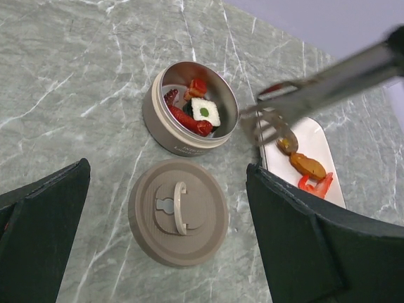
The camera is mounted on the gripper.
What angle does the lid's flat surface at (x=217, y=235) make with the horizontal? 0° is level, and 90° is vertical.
1°

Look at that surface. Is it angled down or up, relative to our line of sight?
up

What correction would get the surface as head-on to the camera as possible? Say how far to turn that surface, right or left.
turn it left by 36°

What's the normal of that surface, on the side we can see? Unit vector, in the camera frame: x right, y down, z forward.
x=0.54, y=-0.35, z=-0.77

